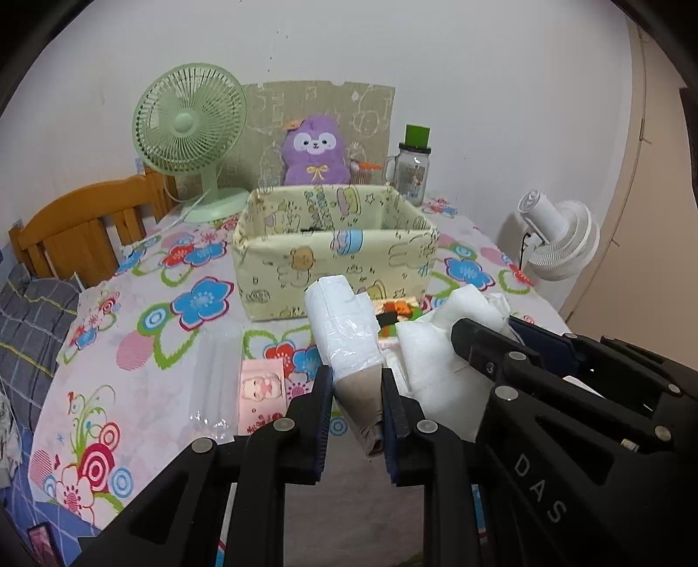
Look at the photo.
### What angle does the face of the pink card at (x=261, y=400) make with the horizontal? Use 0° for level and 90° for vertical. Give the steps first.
Normal (right, down, forward): x=0.09, y=-0.78, z=-0.62
Up: x=0.06, y=-0.79, z=-0.60
Result: 3°.

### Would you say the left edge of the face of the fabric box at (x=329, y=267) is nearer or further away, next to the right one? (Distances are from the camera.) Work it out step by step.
Normal (right, down, forward): x=0.22, y=0.64, z=-0.74
Result: Nearer.

